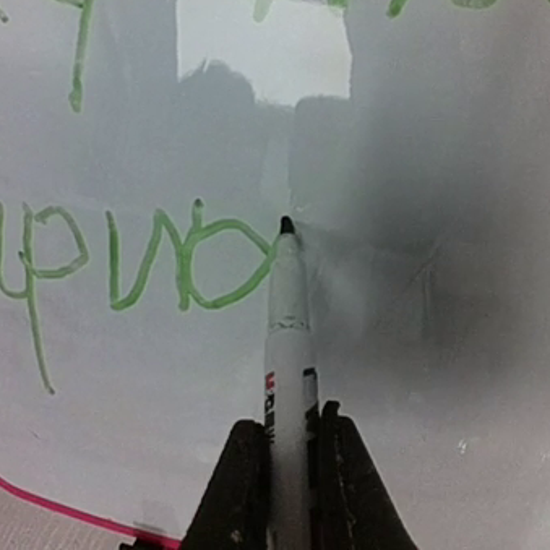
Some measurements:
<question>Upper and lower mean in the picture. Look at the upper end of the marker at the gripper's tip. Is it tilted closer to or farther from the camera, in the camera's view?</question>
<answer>farther</answer>
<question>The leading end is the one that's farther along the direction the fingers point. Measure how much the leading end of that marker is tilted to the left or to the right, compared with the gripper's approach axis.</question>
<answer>0°</answer>
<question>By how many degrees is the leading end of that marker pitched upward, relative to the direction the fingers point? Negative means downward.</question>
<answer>2</answer>
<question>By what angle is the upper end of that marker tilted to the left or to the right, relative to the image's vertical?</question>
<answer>0°</answer>
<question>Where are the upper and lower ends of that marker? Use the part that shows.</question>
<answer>(289,216) and (289,549)</answer>
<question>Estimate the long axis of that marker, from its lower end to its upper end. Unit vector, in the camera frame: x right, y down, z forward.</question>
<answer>x=0.02, y=-0.65, z=0.76</answer>
